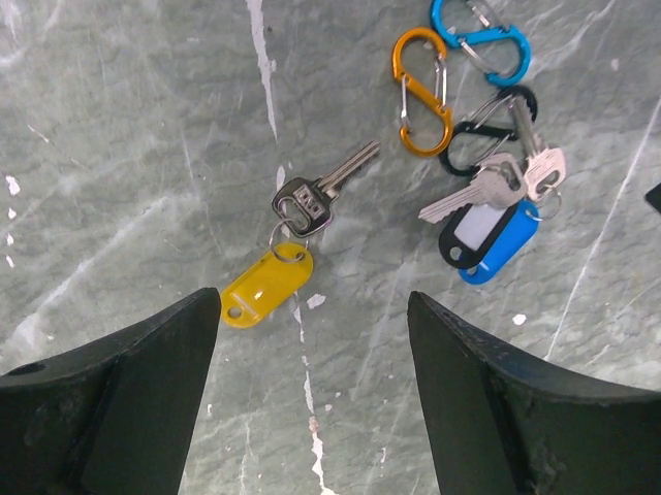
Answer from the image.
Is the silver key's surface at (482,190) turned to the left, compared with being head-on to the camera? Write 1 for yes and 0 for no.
0
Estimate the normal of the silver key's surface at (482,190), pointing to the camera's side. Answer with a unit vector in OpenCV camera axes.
x=0.10, y=0.00, z=-0.99
